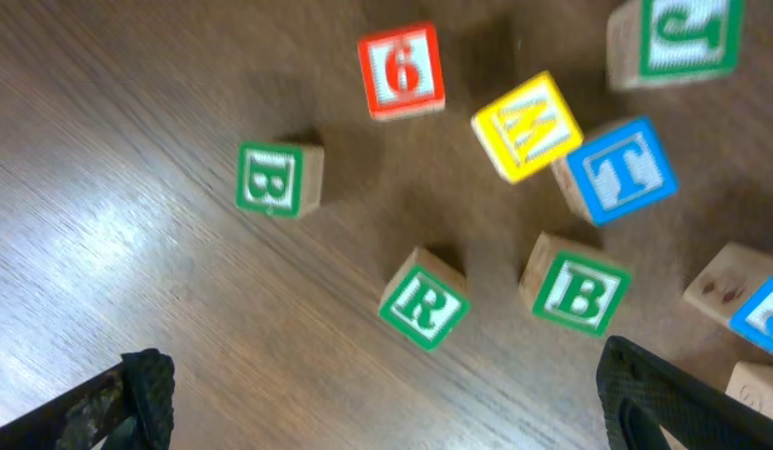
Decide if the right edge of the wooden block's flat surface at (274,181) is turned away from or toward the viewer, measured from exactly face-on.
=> toward
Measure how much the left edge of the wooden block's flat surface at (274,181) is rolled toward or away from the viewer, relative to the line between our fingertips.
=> 11 degrees away
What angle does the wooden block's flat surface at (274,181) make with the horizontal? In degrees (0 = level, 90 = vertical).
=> 1 degree
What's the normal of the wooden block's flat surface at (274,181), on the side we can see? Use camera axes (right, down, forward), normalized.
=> [-0.16, 0.21, -0.96]
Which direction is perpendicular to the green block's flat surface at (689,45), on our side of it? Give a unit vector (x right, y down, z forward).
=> [-0.17, 0.18, -0.97]
